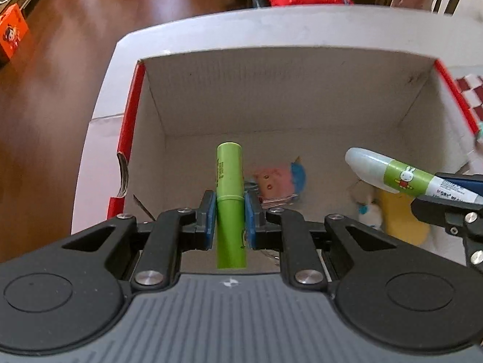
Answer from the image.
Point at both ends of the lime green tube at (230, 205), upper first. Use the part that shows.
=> (229, 142) and (231, 268)
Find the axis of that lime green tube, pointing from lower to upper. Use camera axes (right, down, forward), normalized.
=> [-0.04, -0.79, 0.61]
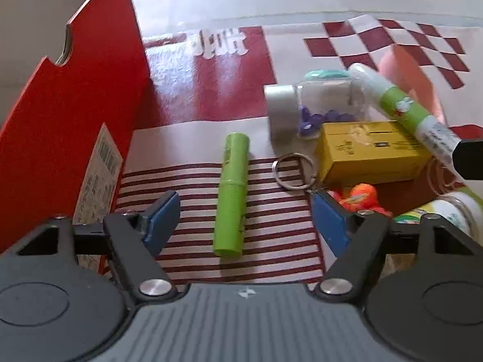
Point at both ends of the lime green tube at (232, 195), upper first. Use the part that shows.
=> (238, 132) and (226, 257)
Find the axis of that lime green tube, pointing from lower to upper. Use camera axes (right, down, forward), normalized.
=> [0.07, -0.86, 0.50]
